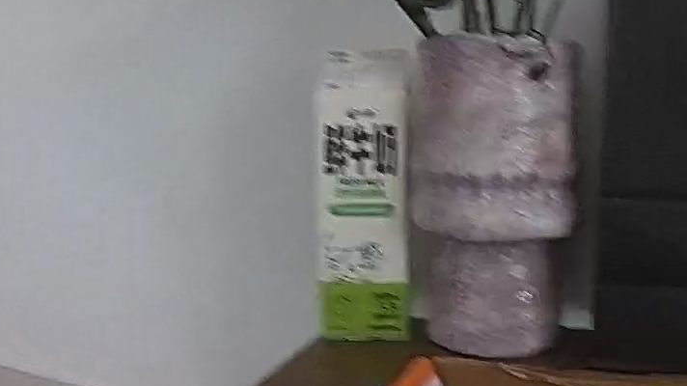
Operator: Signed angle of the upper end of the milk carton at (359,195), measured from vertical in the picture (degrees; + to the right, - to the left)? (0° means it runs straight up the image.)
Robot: -2
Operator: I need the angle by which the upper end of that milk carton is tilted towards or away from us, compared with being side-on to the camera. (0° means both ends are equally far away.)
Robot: towards by 6 degrees
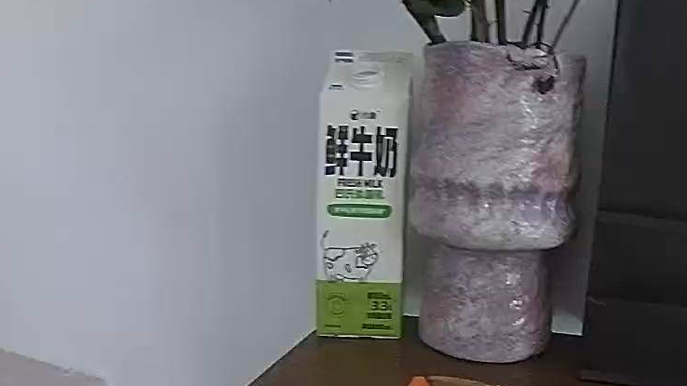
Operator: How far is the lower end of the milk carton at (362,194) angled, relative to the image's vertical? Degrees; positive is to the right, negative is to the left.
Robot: -2
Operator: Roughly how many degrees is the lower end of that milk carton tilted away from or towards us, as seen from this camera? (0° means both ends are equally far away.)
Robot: away by 8 degrees
